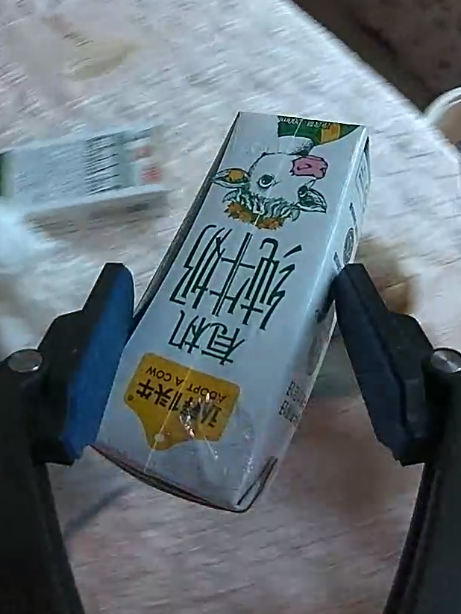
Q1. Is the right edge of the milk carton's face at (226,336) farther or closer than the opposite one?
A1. closer

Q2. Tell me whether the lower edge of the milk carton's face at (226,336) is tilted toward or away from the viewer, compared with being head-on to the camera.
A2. toward

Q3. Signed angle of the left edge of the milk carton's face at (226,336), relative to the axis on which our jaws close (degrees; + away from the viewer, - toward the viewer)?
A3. 9

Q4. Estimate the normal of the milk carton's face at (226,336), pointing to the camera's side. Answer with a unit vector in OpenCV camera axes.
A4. x=-0.13, y=-0.32, z=-0.94

